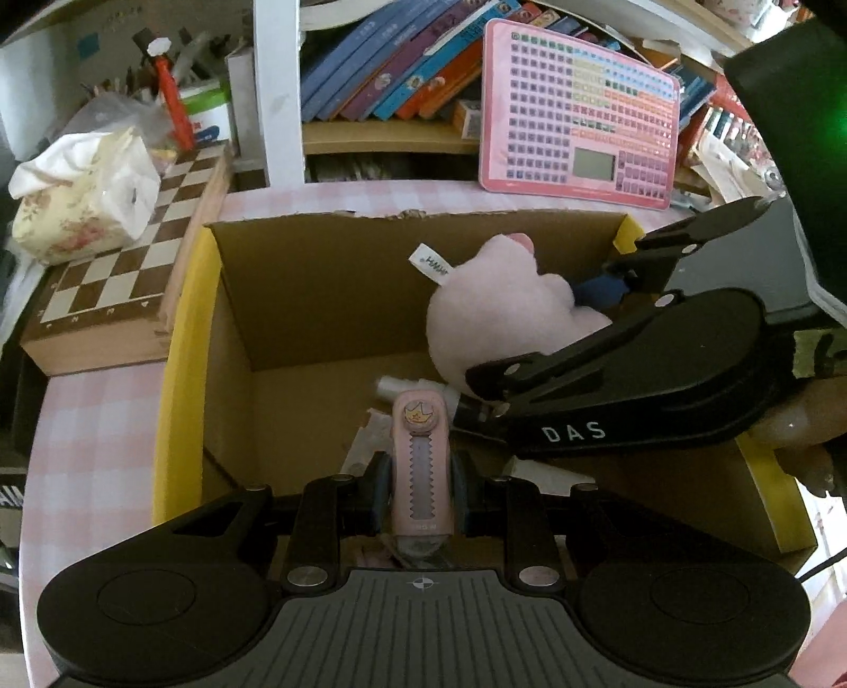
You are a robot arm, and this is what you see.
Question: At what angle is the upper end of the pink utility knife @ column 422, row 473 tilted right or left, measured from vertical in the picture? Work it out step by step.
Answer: Ends: upper column 423, row 388; lower column 422, row 557
Result: 0°

